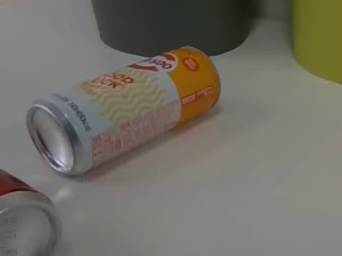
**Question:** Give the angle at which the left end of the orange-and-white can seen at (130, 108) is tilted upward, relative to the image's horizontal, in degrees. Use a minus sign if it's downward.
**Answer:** -25

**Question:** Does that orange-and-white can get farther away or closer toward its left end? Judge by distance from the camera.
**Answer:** closer

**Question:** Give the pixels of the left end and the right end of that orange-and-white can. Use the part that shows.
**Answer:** (39, 151) and (215, 68)

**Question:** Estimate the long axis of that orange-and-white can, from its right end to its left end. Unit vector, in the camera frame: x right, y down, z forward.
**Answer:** (-0.71, 0.40, -0.58)

